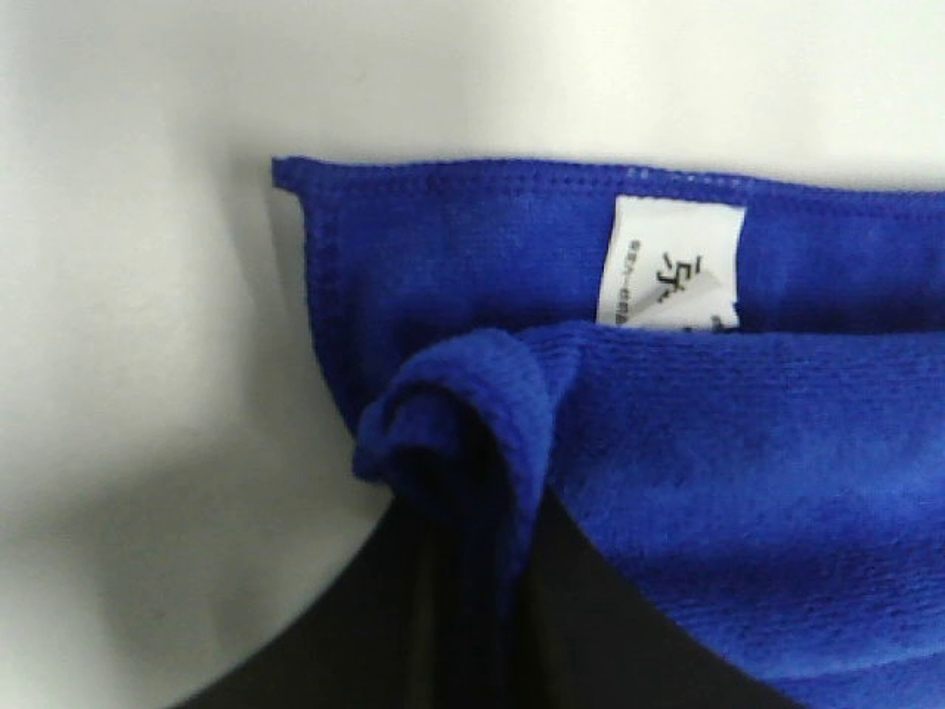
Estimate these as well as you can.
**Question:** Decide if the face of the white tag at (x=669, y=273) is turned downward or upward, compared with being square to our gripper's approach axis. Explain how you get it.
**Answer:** Normal (right, down, forward): (0.21, 0.13, -0.97)
Fingers: (-0.02, -0.40, 0.92)
Result: up

